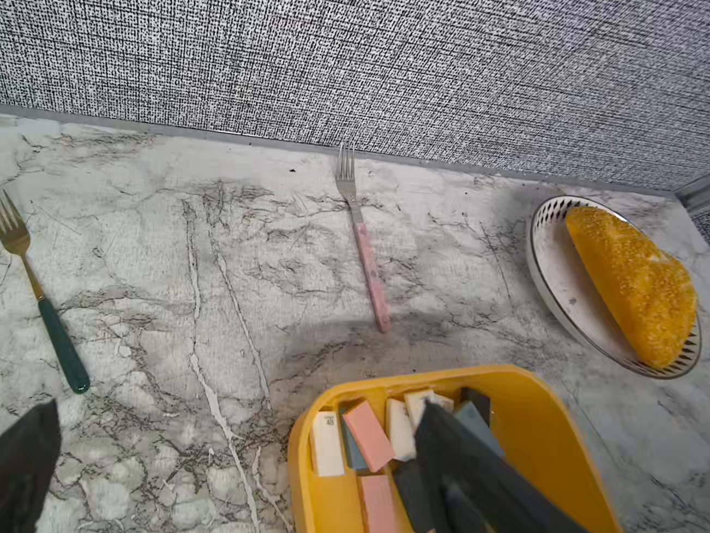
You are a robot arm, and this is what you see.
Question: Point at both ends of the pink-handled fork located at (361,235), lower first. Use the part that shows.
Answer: (387,331) and (337,146)

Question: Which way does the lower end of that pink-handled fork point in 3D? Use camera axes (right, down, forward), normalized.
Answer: x=0.21, y=0.93, z=-0.31

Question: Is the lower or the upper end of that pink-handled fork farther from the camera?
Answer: The upper end

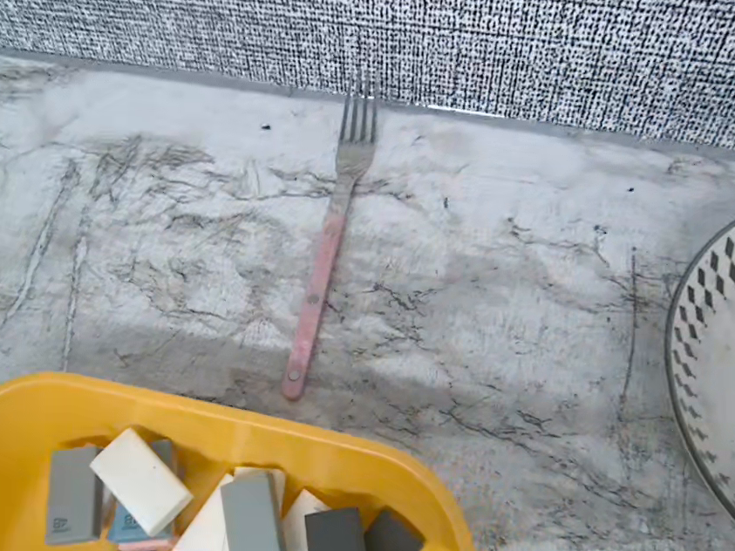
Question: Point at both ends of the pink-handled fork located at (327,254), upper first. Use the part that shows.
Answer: (370,93) and (289,400)

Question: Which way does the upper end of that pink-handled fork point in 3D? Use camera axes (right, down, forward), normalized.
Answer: x=0.19, y=-0.78, z=0.60

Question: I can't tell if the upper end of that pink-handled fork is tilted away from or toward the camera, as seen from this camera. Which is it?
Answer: Away

